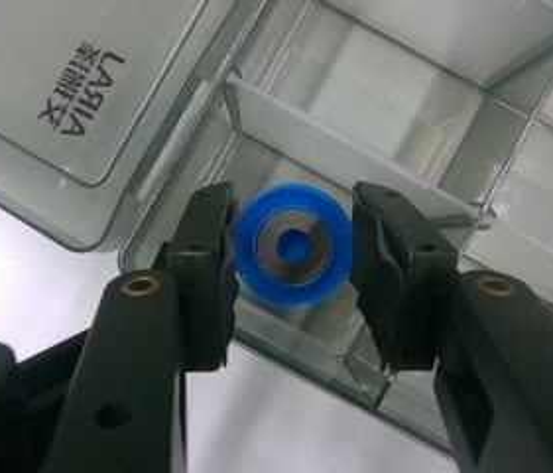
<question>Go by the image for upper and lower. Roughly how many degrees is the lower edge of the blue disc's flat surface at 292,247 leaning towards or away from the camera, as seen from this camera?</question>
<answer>7 degrees away from the camera</answer>
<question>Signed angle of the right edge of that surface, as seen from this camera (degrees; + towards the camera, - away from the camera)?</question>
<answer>-4</answer>
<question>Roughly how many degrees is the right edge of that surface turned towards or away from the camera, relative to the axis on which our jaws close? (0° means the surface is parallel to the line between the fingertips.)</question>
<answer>0 degrees</answer>
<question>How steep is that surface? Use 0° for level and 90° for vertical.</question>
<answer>7 degrees</answer>
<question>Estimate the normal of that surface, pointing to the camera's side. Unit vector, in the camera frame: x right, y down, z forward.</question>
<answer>(0.03, 0.10, -0.99)</answer>
